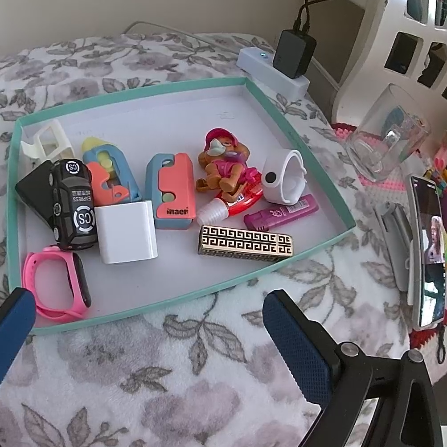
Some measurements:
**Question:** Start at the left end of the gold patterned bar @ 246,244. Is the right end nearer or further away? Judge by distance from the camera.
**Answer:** Further away

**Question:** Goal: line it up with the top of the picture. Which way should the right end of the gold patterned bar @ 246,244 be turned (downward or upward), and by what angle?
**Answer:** Turn it 8° upward

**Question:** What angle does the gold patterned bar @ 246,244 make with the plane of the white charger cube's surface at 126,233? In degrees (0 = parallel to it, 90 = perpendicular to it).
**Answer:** 11°

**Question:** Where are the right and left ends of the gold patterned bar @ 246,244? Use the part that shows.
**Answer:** 293,251 and 199,237

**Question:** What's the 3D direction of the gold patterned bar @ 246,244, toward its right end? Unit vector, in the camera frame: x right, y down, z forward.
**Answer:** [0.97, 0.15, 0.17]

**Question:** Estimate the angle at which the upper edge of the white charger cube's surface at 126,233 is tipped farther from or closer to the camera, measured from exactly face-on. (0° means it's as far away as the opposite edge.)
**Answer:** 7° closer to the camera

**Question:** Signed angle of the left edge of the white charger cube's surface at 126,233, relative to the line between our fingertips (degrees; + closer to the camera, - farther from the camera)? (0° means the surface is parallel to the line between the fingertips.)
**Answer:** 5

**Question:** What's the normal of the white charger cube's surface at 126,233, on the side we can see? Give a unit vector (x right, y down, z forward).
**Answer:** [0.35, 0.08, -0.93]

